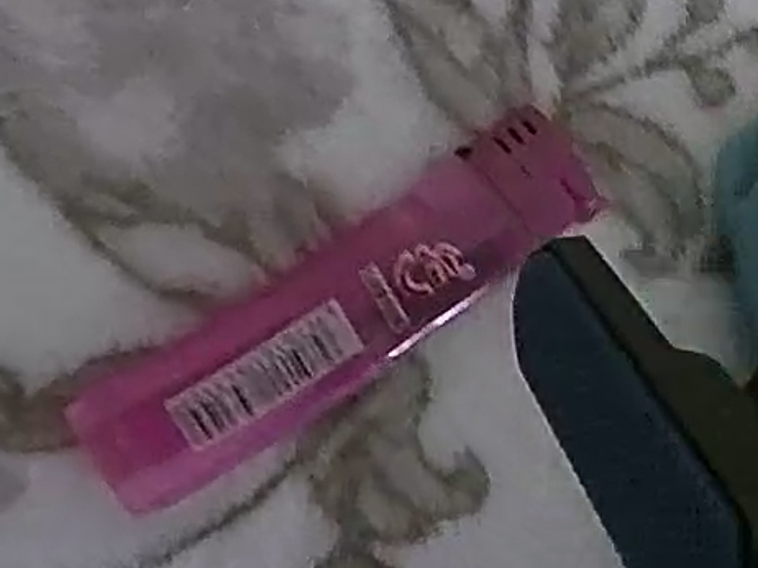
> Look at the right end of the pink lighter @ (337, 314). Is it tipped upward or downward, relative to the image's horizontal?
up
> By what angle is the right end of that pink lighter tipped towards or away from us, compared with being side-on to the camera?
away by 11 degrees
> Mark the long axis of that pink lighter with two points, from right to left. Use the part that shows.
(570, 132) and (91, 476)
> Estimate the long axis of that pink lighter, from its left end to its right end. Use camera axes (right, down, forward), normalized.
[0.78, -0.58, 0.23]
